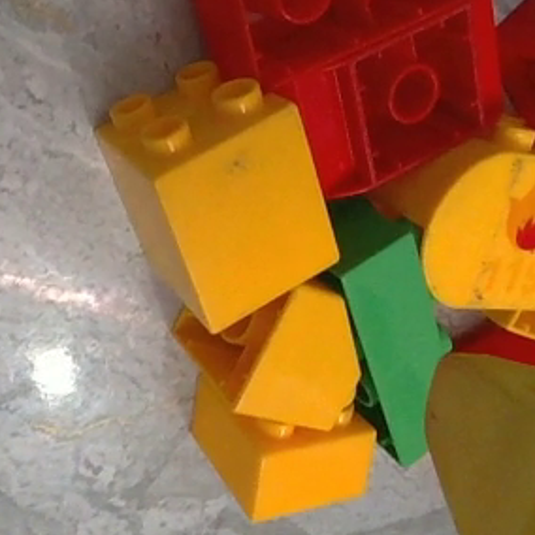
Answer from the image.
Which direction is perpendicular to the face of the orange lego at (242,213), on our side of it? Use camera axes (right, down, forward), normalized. [0.50, 0.44, -0.75]
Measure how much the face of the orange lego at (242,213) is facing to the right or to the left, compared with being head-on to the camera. to the right by 31 degrees
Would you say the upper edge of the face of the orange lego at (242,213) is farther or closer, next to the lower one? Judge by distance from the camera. closer
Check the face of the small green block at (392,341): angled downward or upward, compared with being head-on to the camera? downward
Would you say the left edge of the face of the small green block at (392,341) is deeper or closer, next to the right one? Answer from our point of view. closer
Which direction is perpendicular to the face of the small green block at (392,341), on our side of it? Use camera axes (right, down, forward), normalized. [0.52, 0.44, -0.73]
